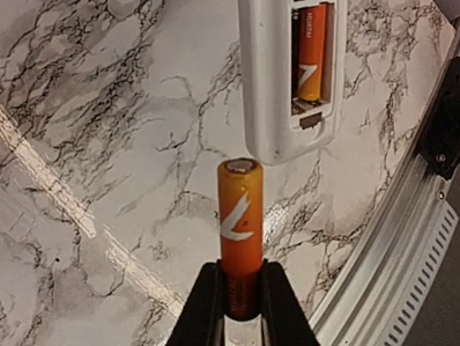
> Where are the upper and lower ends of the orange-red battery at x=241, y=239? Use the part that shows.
x=239, y=159 and x=243, y=320
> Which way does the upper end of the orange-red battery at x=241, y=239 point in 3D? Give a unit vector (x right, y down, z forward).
(-0.03, -0.91, -0.41)
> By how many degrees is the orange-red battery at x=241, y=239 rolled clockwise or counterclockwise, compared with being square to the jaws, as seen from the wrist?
0 degrees
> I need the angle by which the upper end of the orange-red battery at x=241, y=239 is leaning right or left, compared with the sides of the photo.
Left by 1 degree
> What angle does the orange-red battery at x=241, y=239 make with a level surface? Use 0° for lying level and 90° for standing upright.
30 degrees
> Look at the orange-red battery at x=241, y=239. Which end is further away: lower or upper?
Lower
